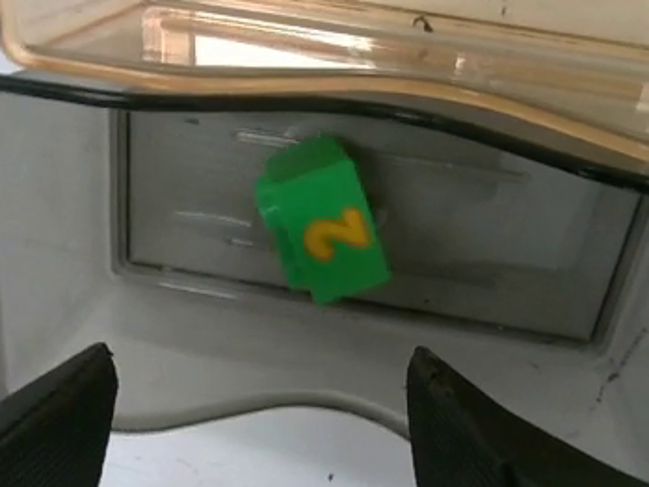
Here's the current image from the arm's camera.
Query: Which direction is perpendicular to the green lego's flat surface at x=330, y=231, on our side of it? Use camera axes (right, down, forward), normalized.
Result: x=0.06, y=0.36, z=-0.93
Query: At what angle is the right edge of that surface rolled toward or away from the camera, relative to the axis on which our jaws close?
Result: 1° away
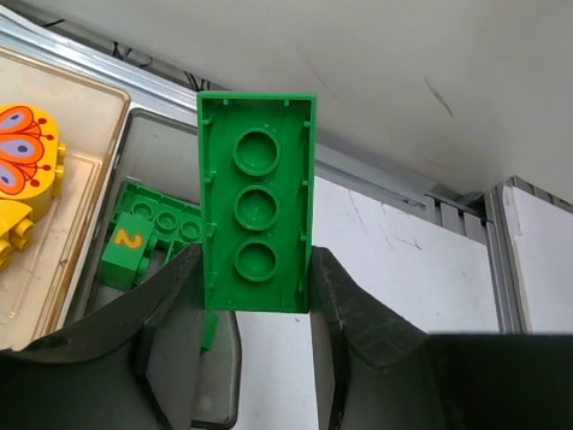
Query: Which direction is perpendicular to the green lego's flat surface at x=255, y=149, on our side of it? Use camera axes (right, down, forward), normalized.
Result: x=0.07, y=0.27, z=-0.96
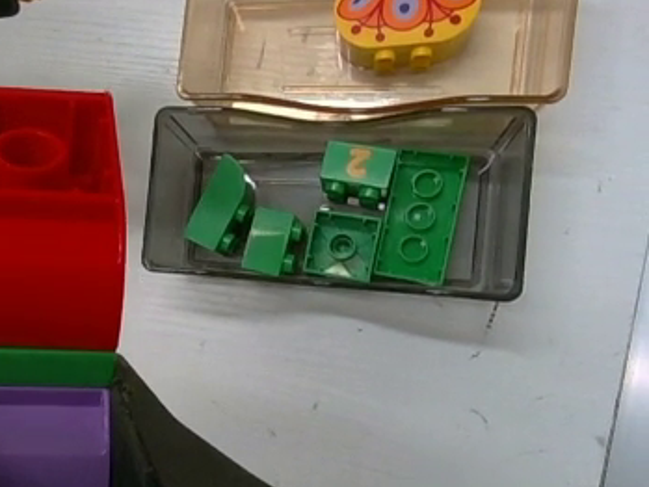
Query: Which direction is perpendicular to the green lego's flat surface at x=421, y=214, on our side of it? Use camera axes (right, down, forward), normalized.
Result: x=-0.04, y=-0.10, z=-0.99
